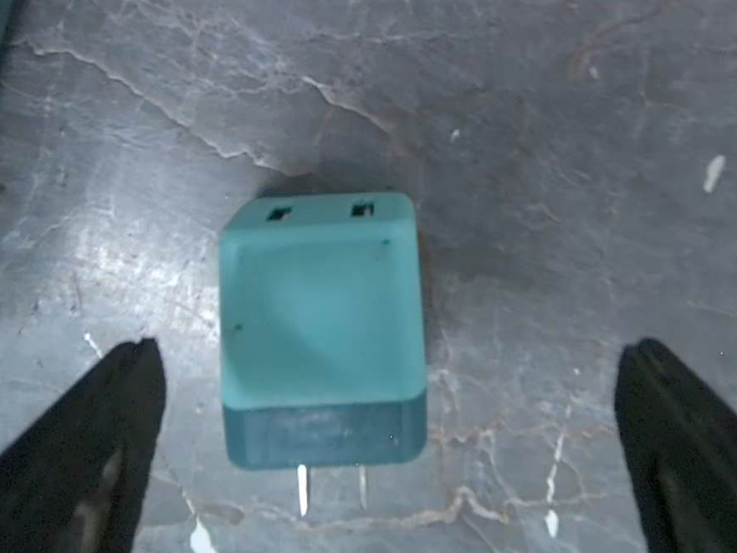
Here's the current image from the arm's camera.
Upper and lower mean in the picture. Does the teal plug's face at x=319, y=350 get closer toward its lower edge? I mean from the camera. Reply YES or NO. NO
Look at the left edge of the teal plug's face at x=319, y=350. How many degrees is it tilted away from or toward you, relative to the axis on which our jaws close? Toward by 1 deg.
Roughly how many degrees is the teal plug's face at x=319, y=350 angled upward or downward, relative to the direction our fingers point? Up by 26 deg.
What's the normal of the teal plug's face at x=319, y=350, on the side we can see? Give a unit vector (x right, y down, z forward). (-0.03, 0.36, -0.93)
